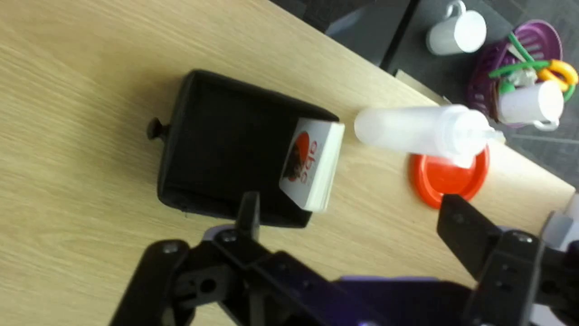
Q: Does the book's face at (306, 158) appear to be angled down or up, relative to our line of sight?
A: up
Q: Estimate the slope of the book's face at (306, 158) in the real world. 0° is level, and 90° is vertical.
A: 89°
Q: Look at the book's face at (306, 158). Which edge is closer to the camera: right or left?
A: right
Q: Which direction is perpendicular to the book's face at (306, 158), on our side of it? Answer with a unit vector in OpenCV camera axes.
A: (-0.92, -0.24, -0.31)
